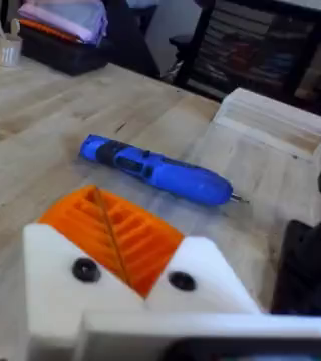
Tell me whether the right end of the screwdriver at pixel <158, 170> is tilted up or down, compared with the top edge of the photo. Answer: down
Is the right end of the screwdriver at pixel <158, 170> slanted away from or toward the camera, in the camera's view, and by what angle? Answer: 2 degrees away
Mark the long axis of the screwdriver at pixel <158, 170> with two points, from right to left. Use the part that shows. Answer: <245, 204> and <83, 141>
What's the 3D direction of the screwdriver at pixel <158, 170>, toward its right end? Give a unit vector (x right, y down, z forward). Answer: [0.92, 0.40, 0.04]
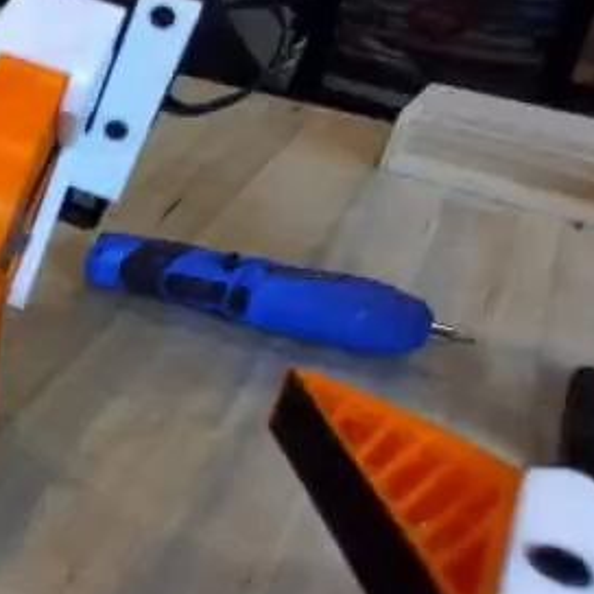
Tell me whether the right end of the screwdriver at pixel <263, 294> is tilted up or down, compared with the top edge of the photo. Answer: down
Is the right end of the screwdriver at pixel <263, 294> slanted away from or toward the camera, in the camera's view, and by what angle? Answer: 1 degree away
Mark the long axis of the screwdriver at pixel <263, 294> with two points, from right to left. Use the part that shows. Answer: <471, 343> and <87, 253>
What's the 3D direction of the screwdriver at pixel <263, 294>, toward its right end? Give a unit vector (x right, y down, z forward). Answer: [0.96, 0.26, 0.05]
